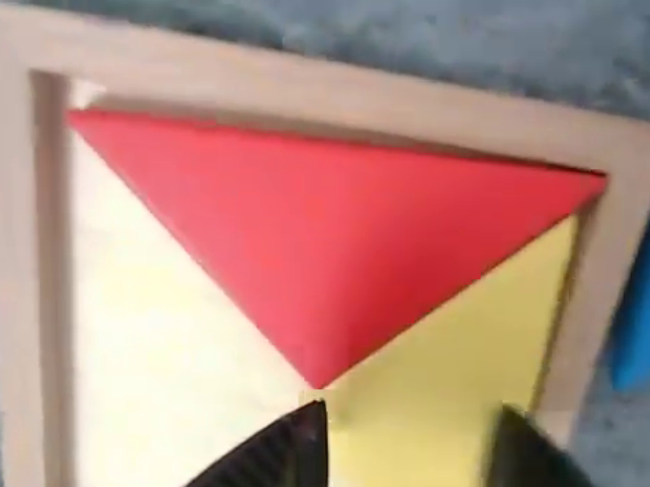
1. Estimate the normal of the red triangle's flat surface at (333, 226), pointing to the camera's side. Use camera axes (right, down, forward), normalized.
[-0.09, 0.26, -0.96]
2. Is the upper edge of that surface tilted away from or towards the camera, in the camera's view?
towards
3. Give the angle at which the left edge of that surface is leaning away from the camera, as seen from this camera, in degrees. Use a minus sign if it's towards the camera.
4
